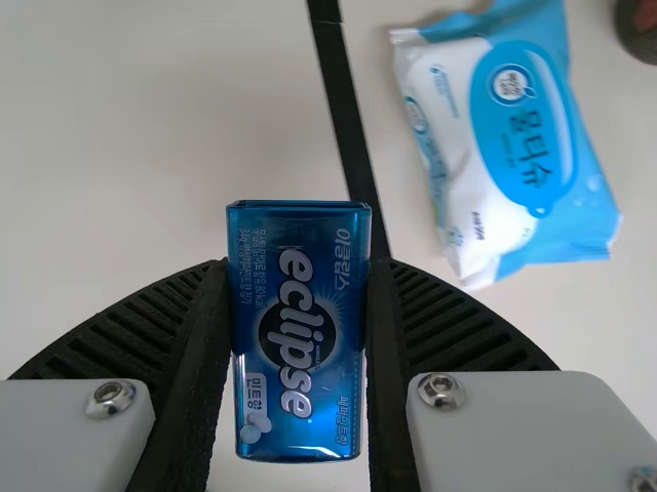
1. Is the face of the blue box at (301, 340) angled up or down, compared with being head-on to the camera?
down
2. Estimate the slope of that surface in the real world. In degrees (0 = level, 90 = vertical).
5°
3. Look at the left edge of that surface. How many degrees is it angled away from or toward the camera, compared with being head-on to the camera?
5° away
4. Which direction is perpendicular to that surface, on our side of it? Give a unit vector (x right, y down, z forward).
[-0.02, 0.13, -0.99]
